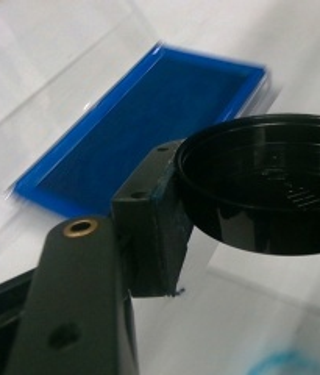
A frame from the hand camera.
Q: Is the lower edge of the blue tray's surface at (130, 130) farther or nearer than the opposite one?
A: nearer
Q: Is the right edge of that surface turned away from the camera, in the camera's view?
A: no
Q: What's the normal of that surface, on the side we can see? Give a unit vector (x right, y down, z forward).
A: (-0.31, -0.56, -0.77)
